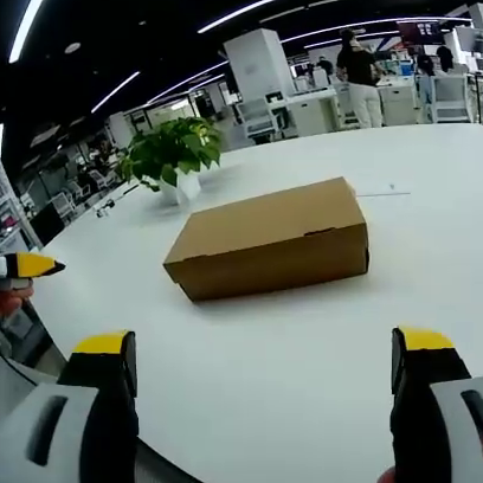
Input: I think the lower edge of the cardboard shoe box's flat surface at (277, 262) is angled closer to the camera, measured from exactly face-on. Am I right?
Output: no
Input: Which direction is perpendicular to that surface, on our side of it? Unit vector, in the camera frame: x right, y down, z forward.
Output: [-0.14, 0.62, -0.77]
